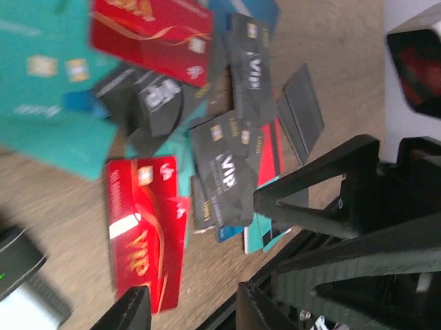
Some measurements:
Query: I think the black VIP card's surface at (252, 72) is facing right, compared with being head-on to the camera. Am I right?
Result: Yes
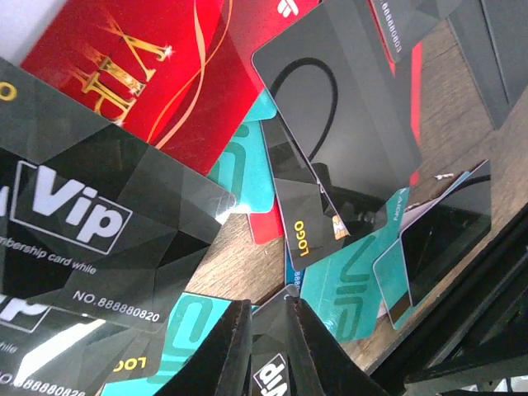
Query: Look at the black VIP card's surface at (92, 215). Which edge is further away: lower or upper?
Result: Lower
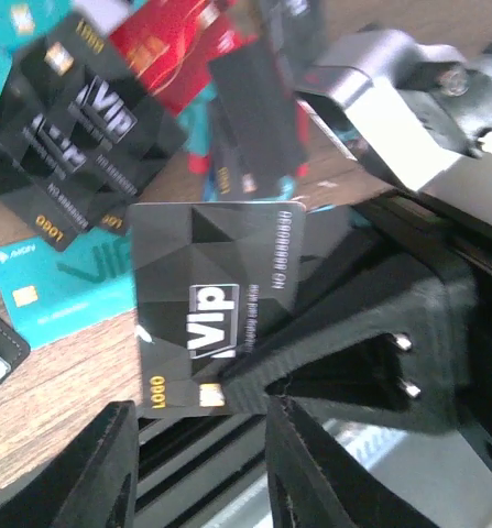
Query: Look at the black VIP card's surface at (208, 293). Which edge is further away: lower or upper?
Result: Lower
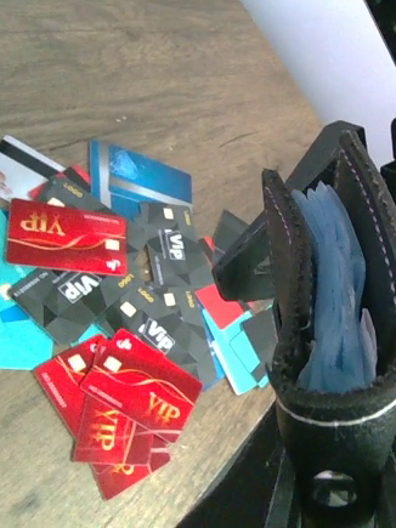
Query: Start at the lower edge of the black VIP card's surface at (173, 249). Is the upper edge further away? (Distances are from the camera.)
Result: Yes
